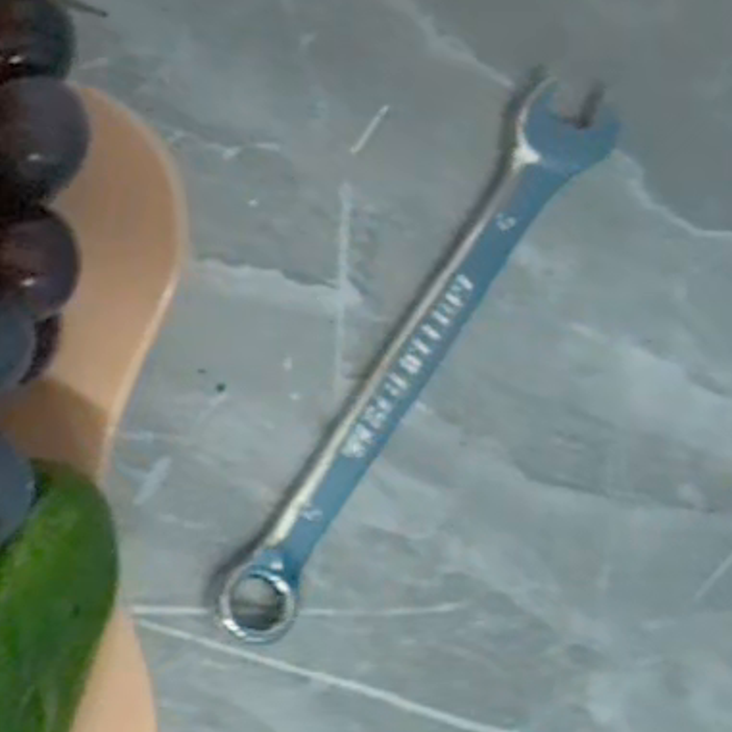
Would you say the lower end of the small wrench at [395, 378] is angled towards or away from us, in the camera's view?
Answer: towards
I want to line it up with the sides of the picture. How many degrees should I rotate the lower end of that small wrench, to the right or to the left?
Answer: turn it 34° right
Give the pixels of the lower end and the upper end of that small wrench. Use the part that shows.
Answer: [227, 631] and [591, 86]
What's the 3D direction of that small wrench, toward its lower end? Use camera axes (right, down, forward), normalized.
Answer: x=-0.48, y=0.83, z=-0.29
